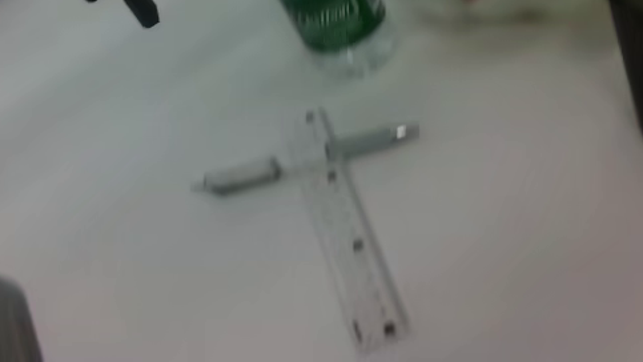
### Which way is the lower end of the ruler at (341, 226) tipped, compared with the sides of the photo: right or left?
Right.

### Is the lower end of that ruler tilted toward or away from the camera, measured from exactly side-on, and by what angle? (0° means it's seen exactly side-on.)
Toward the camera by 42 deg.

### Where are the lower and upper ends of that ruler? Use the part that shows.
(386, 346) and (300, 115)

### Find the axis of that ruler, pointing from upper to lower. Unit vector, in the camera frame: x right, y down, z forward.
(0.24, 0.68, -0.70)

